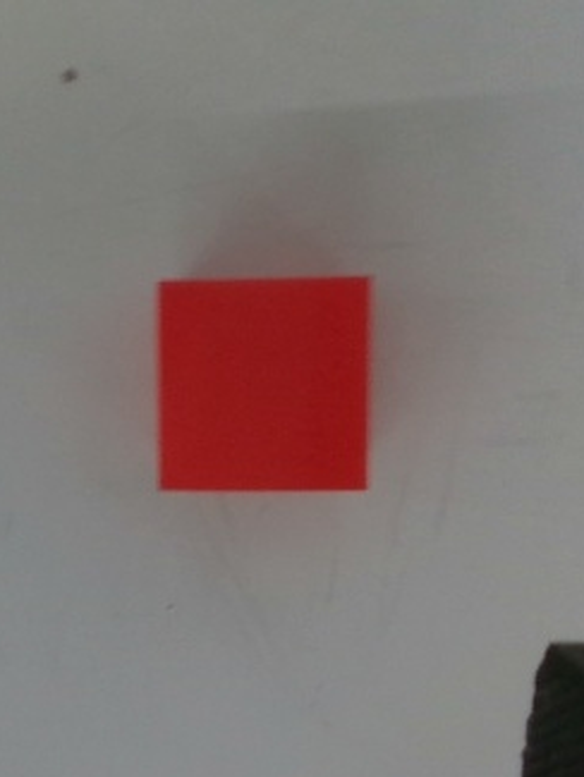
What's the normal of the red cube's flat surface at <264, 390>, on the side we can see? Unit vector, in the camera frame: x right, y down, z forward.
(0.03, 0.05, -1.00)
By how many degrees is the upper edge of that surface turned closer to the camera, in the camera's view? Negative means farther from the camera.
3
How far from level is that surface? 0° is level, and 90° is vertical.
1°
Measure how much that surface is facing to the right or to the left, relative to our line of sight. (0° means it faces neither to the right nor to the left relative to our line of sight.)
1° right
